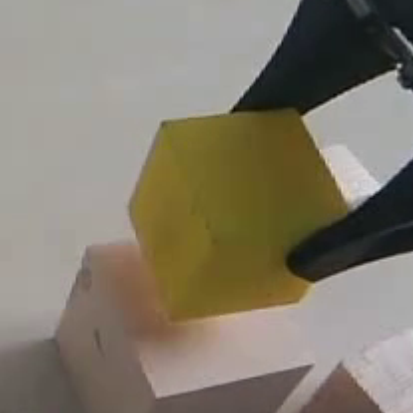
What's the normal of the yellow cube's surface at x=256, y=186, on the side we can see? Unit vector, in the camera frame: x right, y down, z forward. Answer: x=0.29, y=-0.56, z=-0.77
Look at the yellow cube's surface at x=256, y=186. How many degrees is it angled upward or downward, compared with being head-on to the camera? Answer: up by 38 degrees
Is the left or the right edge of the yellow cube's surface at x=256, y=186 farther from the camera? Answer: right
